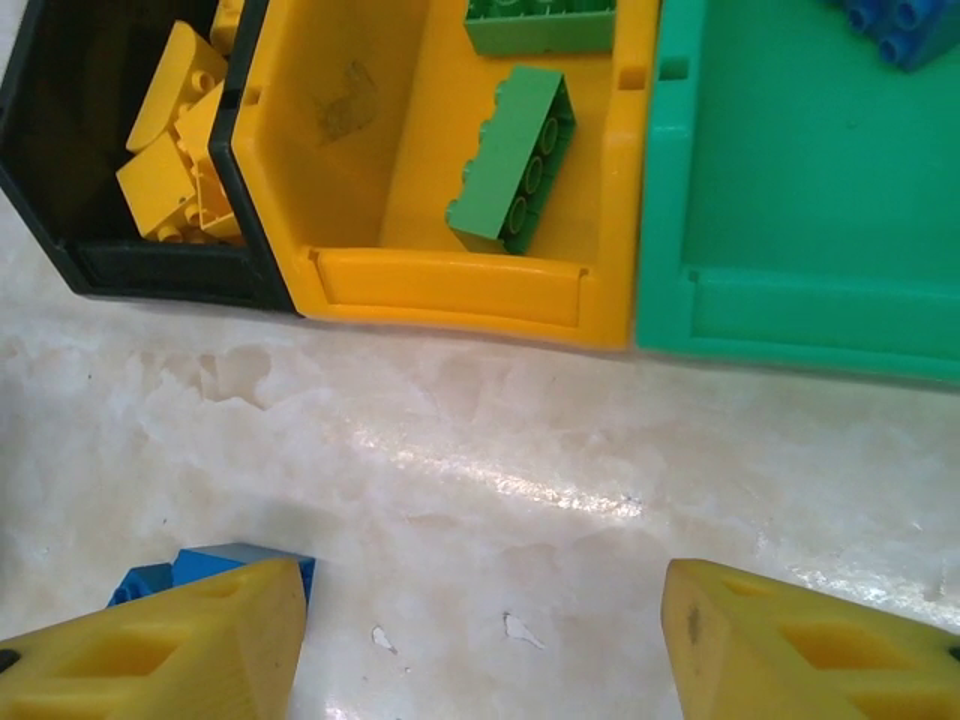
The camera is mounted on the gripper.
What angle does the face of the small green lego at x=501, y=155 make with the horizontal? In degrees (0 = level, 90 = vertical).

1°.

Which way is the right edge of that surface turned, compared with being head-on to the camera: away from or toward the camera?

Toward the camera.

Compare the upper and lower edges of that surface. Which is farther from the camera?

The upper edge.

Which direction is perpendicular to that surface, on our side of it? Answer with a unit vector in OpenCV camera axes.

[-0.30, -0.20, -0.93]

